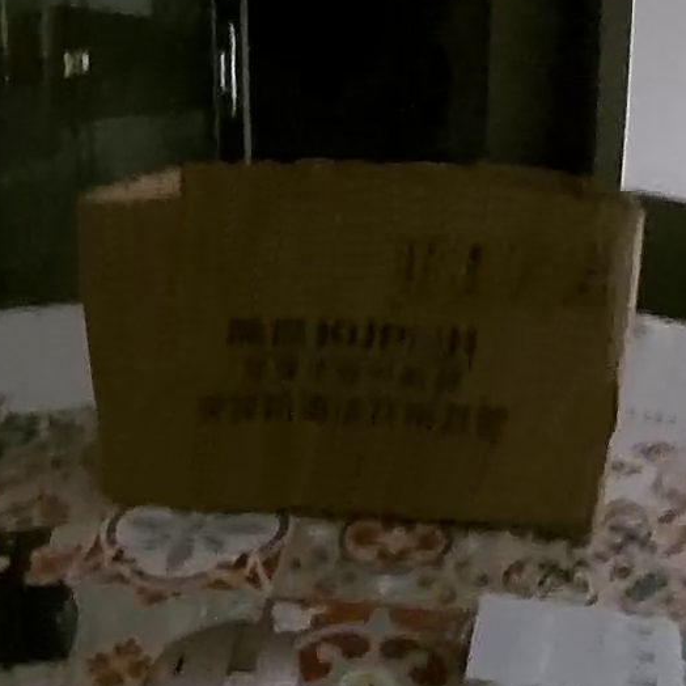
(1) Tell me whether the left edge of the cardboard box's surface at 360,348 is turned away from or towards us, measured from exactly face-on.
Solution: away from us
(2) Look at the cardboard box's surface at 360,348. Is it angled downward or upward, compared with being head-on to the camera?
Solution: downward
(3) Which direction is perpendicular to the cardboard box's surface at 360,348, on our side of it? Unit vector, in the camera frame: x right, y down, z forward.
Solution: (-0.18, 0.31, -0.93)
